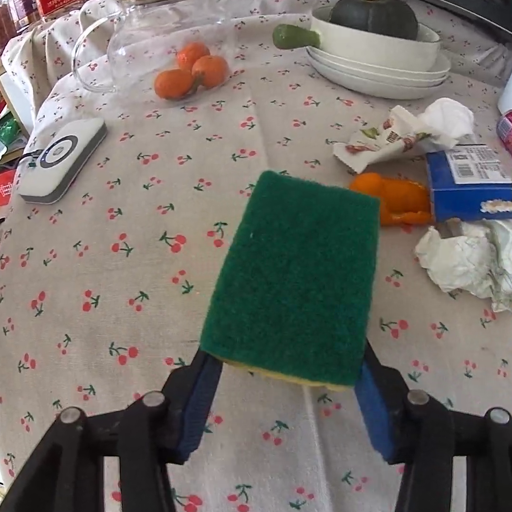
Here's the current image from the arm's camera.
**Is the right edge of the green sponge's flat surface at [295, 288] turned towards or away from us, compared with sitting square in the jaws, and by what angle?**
Away by 2 degrees.

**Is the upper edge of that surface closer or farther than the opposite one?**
Farther.

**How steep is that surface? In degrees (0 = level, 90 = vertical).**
2 degrees.

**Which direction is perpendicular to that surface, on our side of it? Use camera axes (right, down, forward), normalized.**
[-0.04, -0.46, -0.89]

